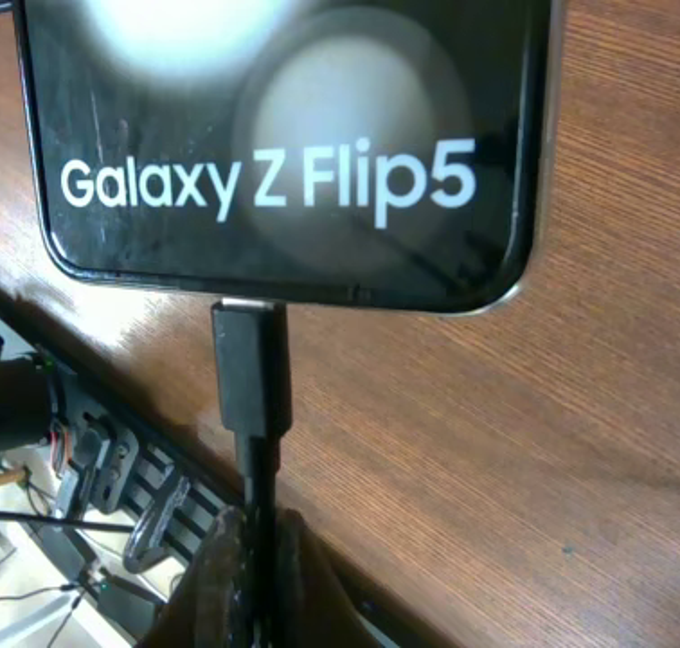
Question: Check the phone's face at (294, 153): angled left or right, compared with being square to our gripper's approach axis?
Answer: left

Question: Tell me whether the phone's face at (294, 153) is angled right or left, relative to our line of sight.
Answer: left

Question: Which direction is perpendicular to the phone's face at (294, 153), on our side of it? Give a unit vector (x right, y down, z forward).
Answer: [-0.37, 0.25, -0.90]

